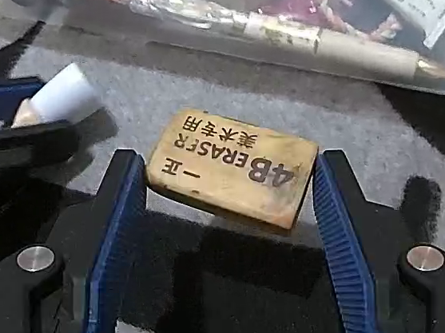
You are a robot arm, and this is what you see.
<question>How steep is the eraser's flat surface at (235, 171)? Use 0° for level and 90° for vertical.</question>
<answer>8°</answer>
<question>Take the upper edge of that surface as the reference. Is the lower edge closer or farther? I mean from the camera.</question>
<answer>Closer</answer>
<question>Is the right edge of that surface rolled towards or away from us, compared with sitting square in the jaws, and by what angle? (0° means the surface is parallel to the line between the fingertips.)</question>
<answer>Towards us by 6°</answer>
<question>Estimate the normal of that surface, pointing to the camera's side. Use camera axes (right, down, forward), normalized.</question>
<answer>x=-0.10, y=-0.39, z=-0.91</answer>
